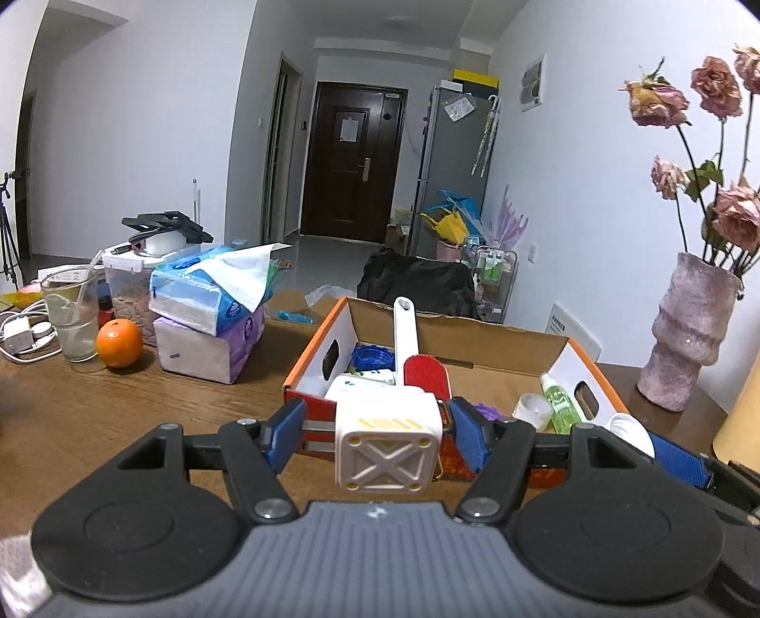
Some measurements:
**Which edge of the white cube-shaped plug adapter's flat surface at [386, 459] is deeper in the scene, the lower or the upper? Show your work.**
Normal (right, down, forward): [0.06, 0.14, -0.99]
Result: the lower edge

